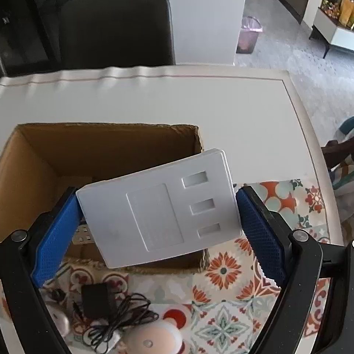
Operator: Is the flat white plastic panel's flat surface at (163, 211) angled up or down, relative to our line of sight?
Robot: Down
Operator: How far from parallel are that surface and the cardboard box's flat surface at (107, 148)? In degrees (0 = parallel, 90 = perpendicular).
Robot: 53 degrees
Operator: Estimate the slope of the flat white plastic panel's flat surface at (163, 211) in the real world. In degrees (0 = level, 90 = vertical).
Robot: 37 degrees
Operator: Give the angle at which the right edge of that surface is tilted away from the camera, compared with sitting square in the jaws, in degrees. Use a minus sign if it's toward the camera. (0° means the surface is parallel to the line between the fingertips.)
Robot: -1
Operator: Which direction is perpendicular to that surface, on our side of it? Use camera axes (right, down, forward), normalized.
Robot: [0.05, 0.23, -0.97]
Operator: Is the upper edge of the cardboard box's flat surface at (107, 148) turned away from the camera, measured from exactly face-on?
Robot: No
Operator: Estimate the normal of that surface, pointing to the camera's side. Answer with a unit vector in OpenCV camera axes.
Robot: [-0.03, 0.91, -0.41]
